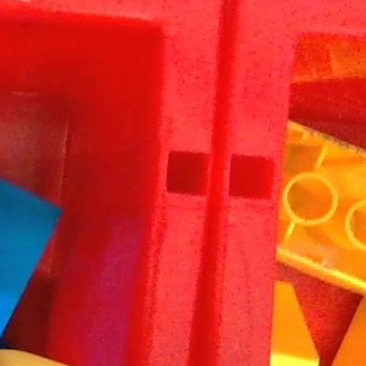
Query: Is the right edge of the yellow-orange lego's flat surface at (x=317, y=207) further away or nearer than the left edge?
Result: further away
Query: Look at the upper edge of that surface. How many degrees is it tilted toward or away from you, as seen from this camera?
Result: toward by 5°
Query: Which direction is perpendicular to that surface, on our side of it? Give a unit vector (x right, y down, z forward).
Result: [0.27, 0.05, -0.96]
